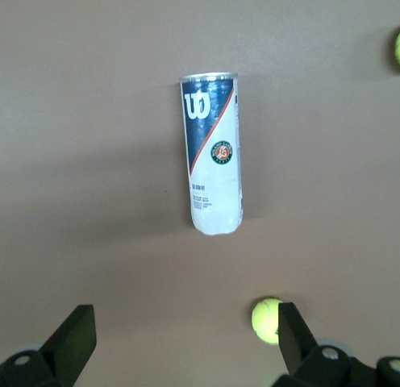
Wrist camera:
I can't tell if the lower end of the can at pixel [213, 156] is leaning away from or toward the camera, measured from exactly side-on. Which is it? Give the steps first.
Ends: lower [218, 234]; upper [208, 72]
Axis, upper to lower (right, down, forward): x=0.08, y=0.94, z=0.33
Result: away

